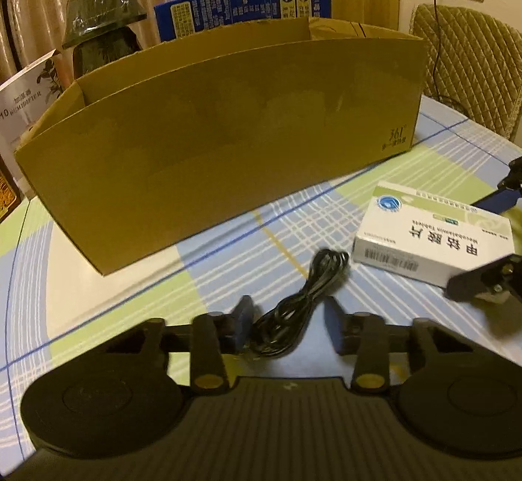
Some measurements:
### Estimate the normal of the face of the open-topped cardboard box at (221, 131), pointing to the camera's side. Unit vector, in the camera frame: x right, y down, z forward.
(0.41, 0.68, -0.61)

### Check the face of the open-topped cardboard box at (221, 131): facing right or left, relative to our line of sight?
right

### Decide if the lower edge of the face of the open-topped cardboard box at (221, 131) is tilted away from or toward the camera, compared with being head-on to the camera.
away

